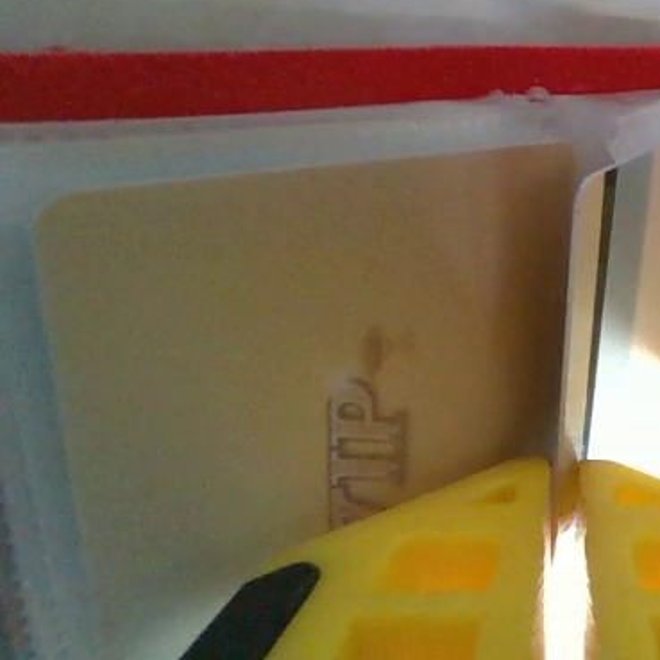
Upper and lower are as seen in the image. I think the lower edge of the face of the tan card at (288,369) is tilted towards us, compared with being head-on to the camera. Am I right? no
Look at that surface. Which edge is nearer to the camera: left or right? the left edge
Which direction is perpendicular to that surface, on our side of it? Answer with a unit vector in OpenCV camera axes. [0.39, 0.38, -0.84]
